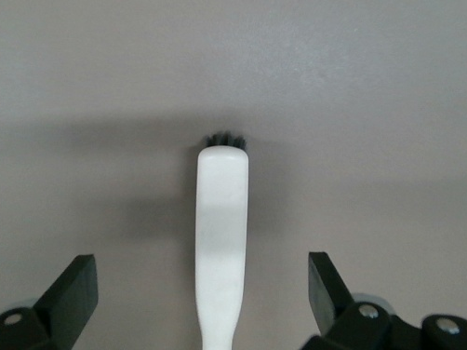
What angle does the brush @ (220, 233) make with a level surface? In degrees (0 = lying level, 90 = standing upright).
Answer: 1 degree
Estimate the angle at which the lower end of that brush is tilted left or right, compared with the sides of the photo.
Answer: 2 degrees left
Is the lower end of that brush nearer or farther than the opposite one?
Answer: farther
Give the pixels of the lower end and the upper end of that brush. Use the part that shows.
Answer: (216, 349) and (223, 132)
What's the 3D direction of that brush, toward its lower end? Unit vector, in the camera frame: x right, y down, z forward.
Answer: (-0.04, 0.97, 0.22)
